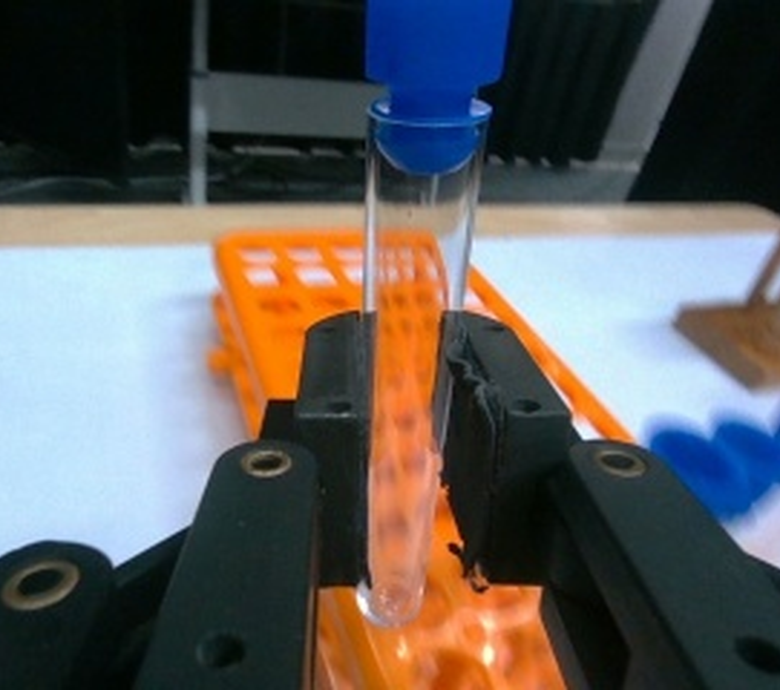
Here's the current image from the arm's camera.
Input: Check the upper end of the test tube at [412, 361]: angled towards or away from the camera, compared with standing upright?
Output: Away from the camera.
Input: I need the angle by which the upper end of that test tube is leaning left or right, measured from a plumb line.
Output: Left by 10°.
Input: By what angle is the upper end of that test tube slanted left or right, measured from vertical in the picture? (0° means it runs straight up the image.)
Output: Right by 5°.
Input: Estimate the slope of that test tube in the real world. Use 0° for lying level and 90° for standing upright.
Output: 77°.
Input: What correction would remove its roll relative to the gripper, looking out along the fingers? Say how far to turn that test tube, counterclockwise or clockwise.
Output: Turn it counterclockwise by 1°.
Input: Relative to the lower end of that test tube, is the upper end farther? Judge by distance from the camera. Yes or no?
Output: No.
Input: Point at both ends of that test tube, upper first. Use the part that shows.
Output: [432, 100] and [391, 626]
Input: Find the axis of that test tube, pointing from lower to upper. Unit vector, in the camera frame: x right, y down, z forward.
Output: [0.05, -0.90, -0.43]
